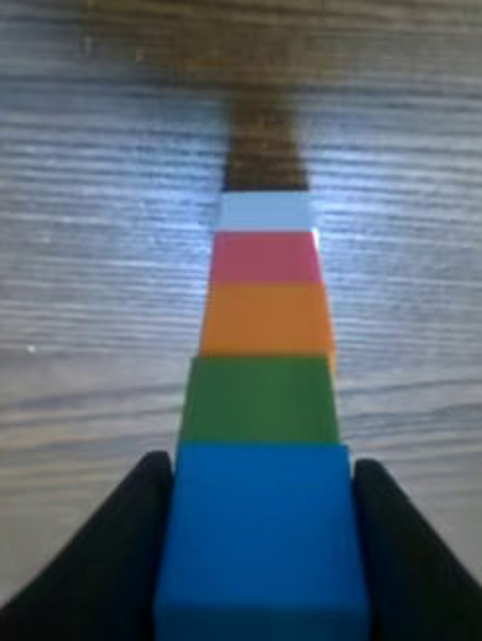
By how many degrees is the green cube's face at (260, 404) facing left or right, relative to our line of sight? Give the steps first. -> Normal (right, down, forward): [-0.02, -0.82, -0.57]
Result: Left by 1°
